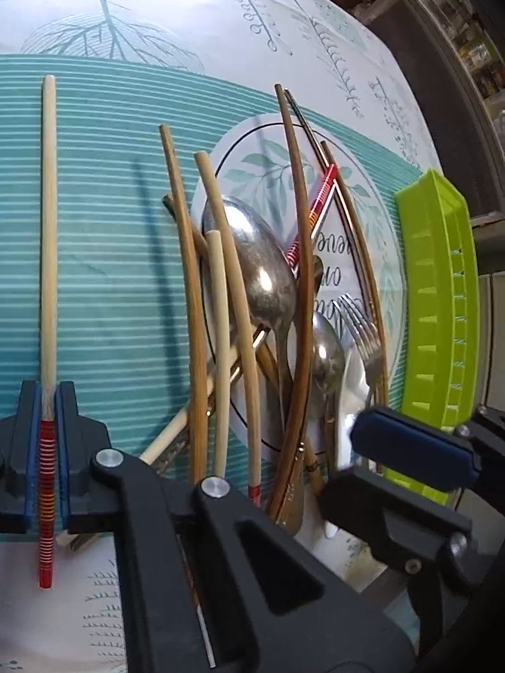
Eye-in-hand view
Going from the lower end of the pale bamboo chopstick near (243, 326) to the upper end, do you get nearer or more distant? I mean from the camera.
Nearer
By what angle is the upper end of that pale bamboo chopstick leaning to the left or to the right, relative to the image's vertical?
Left by 9°
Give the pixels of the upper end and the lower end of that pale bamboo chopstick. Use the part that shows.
(198, 151) and (253, 505)
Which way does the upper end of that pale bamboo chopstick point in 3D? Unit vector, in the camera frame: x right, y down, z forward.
[-0.16, -0.95, -0.25]
